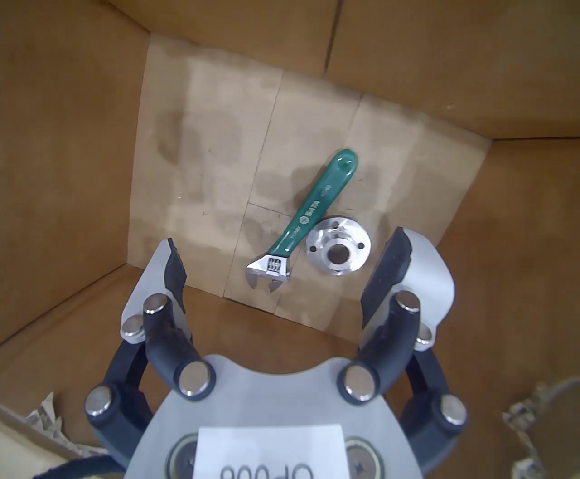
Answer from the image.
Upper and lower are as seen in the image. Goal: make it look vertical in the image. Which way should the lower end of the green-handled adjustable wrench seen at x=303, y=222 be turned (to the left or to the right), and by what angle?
turn it right by 35 degrees
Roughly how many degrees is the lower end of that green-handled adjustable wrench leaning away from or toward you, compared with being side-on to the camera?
away by 20 degrees
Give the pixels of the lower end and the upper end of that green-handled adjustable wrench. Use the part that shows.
x=256, y=290 and x=352, y=151
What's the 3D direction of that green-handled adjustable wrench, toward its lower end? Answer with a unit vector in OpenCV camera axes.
(-0.52, 0.76, 0.39)
